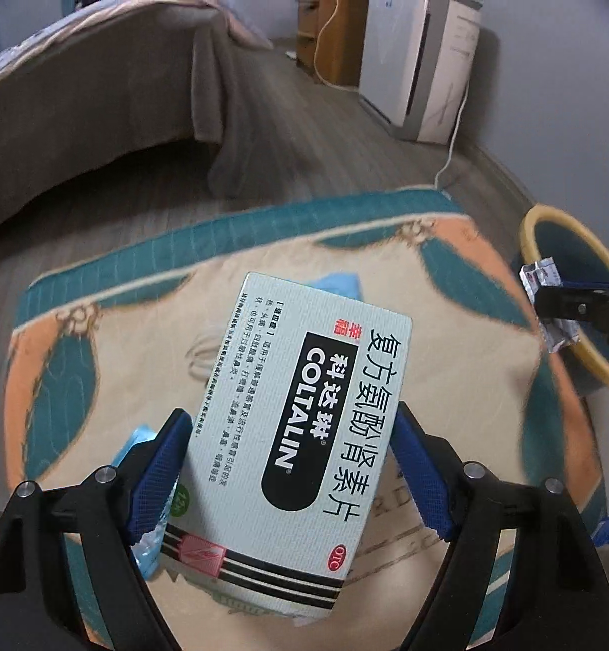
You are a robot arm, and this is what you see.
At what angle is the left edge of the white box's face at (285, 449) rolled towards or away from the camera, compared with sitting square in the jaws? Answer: away by 1°
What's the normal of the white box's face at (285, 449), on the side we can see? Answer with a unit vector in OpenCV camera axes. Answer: (0.03, -0.35, -0.94)
